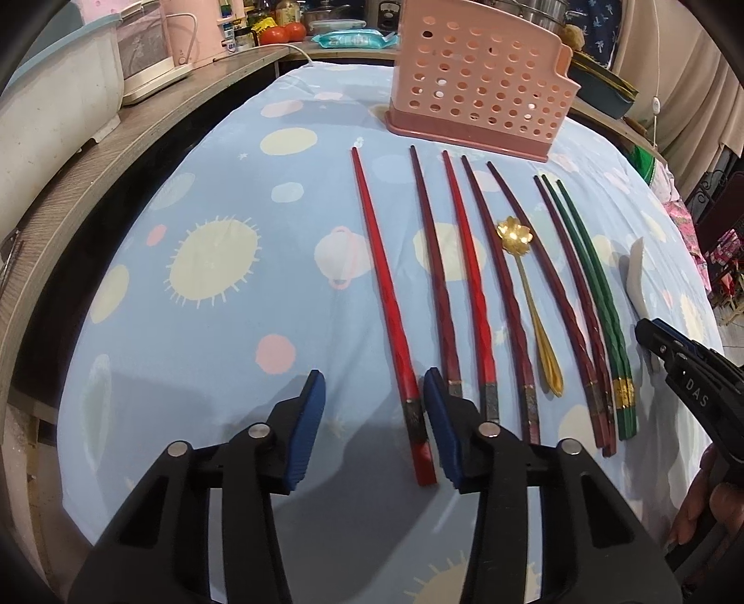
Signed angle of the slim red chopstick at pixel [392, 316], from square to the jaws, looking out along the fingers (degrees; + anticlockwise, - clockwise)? 13
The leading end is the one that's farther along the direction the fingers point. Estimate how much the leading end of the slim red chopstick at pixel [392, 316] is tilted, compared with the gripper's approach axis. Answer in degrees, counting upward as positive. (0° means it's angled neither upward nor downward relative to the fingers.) 46
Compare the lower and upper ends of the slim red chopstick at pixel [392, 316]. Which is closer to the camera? The lower end.
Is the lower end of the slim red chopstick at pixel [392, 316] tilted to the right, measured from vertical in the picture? Yes.
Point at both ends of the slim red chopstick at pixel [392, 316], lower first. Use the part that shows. [427, 485] and [353, 147]
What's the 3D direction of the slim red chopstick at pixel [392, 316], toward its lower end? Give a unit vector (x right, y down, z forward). [0.16, 0.86, -0.48]
